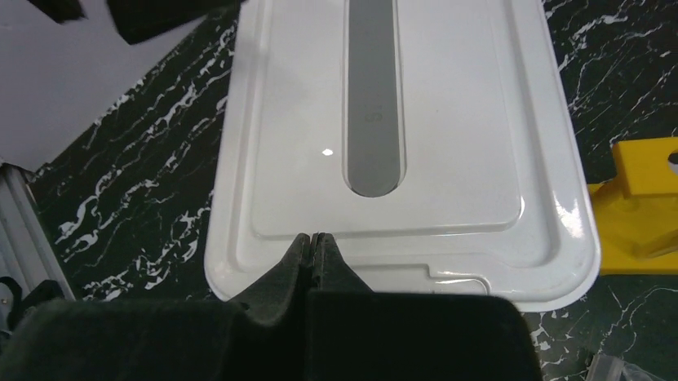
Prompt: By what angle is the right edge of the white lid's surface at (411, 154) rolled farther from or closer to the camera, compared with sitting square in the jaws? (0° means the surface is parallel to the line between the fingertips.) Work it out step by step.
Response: Normal (right, down, forward): x=-0.21, y=-0.34, z=-0.91
Line between the fingertips: x=1.00, y=0.00, z=0.04
Result: 14 deg closer

